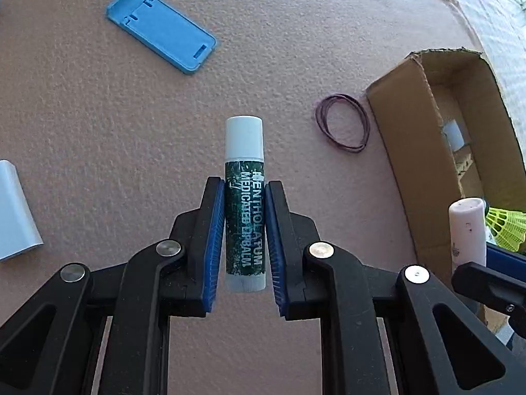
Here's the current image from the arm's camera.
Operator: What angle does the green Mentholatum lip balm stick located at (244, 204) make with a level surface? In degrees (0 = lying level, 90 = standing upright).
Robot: 5°
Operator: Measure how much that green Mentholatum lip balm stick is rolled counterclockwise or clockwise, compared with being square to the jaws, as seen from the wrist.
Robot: 1° CCW
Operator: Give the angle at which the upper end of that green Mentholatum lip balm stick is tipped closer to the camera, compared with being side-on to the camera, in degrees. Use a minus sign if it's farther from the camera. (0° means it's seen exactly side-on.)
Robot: -1
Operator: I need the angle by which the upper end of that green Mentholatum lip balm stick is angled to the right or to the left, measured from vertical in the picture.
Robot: 0°
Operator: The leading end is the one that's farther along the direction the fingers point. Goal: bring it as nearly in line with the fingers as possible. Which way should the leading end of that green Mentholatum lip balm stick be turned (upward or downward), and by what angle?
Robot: turn it 56° down
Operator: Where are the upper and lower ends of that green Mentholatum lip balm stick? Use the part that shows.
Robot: (244, 116) and (245, 291)
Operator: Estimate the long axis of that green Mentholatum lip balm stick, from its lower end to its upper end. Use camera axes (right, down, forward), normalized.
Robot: (-0.02, -1.00, 0.04)
